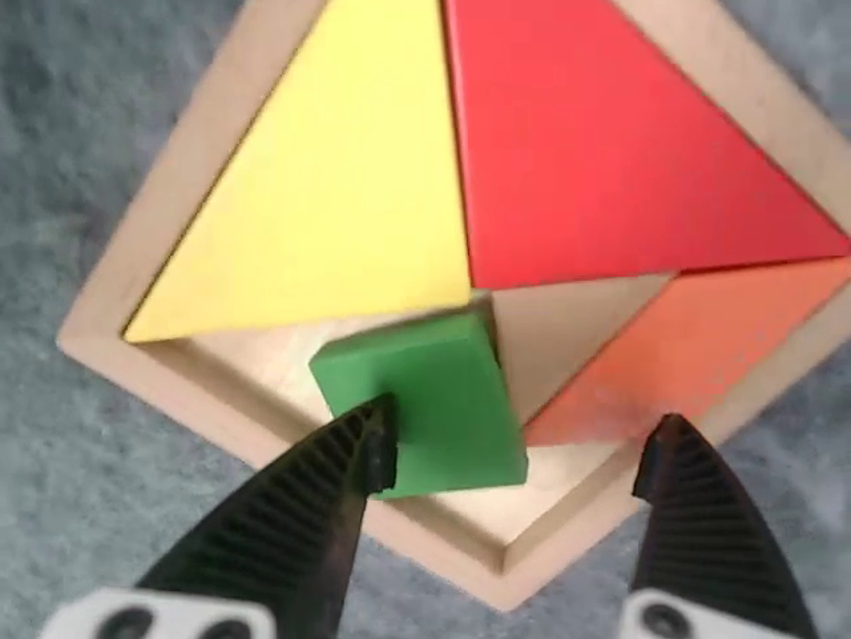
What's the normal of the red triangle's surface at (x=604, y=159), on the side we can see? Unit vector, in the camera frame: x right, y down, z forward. [-0.01, 0.41, -0.91]
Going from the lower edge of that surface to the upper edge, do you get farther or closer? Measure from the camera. Closer.
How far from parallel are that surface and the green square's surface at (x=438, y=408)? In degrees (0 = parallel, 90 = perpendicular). 10°.
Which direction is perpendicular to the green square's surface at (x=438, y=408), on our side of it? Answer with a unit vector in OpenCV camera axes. [-0.16, 0.48, -0.86]
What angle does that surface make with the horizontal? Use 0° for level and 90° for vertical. 9°.
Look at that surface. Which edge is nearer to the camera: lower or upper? Upper.
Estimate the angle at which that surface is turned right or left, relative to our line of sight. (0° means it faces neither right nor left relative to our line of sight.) 10° left.
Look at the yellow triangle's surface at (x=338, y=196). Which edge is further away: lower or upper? Lower.
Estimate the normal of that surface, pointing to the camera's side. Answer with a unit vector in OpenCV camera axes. [-0.03, 0.41, -0.91]
